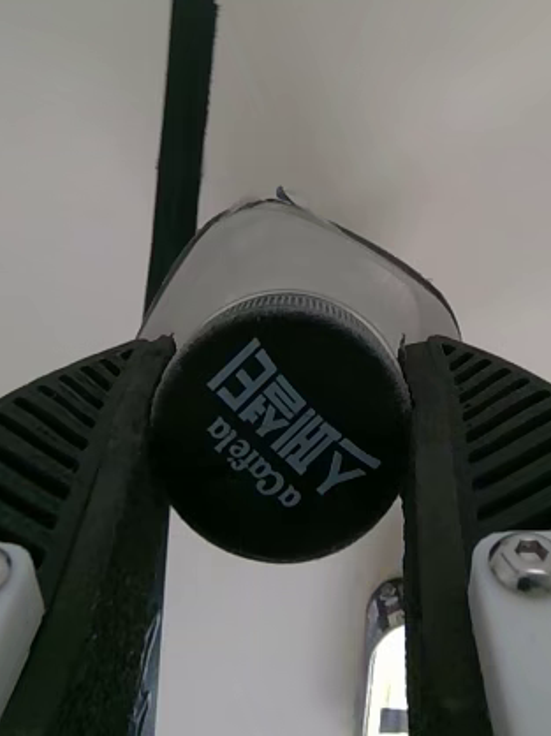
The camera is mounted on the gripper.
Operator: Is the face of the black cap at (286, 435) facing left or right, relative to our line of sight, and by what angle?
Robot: 4 degrees left
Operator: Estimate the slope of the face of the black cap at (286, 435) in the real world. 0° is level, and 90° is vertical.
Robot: 11 degrees
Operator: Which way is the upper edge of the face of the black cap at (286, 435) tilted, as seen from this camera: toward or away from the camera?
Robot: Toward
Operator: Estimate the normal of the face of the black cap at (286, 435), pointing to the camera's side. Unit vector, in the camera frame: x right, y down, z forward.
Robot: (-0.08, 0.30, -0.95)
